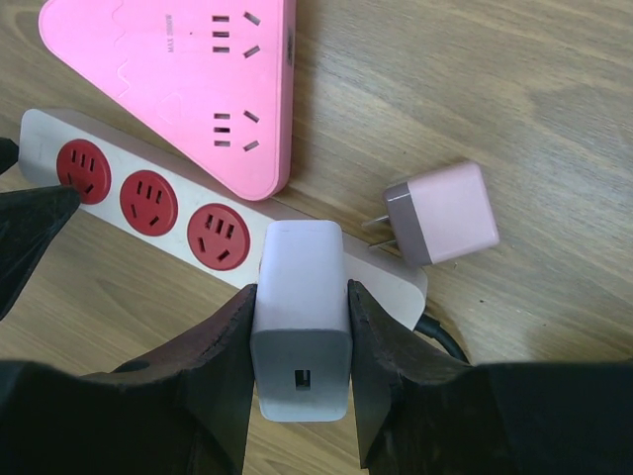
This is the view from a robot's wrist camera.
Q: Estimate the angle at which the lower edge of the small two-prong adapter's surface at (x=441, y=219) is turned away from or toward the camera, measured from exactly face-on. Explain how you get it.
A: Normal (right, down, forward): x=-0.24, y=0.24, z=-0.94
Result: 11° away from the camera
